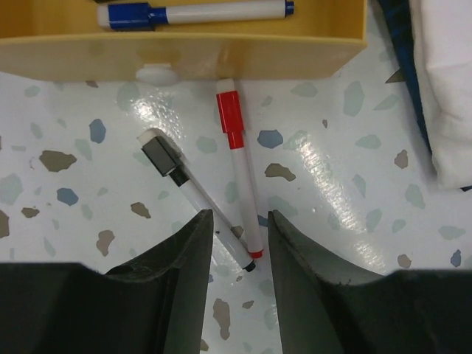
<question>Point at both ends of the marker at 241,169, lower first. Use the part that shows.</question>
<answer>257,258 and 224,79</answer>
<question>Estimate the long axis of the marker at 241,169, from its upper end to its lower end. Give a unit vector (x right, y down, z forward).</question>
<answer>[0.19, 0.95, 0.24]</answer>
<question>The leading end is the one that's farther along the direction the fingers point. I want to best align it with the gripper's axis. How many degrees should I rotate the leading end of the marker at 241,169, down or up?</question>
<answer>turn it down by 55°</answer>
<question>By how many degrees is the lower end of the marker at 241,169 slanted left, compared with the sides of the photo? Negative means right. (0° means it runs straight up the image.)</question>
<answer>-11</answer>
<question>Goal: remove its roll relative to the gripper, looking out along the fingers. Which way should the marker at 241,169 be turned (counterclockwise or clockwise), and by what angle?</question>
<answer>turn it clockwise by 13°</answer>
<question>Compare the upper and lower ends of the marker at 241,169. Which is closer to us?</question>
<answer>upper</answer>
